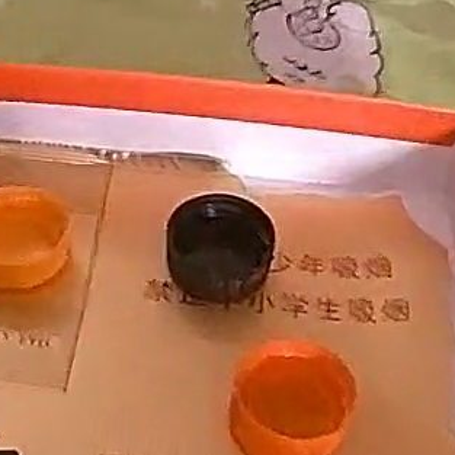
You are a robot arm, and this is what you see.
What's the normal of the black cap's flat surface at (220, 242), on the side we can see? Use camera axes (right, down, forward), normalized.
x=0.06, y=-0.59, z=-0.81
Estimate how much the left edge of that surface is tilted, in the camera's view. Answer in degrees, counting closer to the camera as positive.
4
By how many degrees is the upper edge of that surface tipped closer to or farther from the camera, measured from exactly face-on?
Farther by 35°
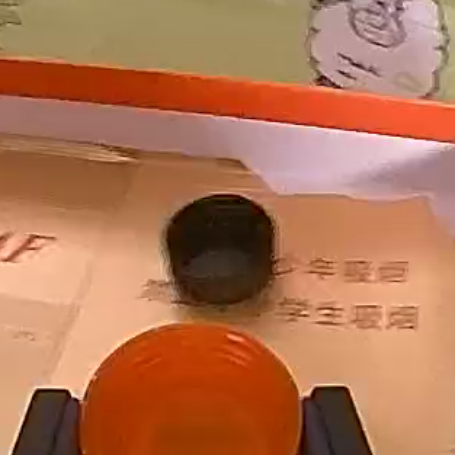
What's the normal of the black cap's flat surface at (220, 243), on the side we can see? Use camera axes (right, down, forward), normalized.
x=-0.09, y=-0.60, z=-0.79
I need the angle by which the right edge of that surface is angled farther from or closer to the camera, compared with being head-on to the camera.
Closer by 7°
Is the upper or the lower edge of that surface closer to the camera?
Lower
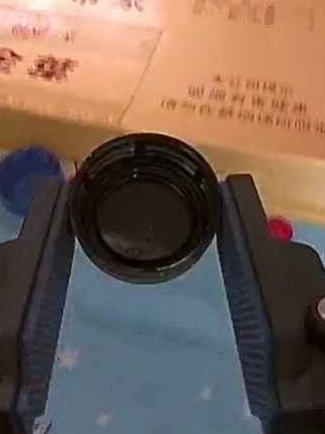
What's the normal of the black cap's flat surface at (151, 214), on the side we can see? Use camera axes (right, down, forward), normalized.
x=-0.13, y=0.07, z=-0.99
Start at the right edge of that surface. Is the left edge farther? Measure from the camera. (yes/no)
Yes
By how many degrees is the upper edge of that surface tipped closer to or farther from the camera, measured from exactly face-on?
Closer by 4°
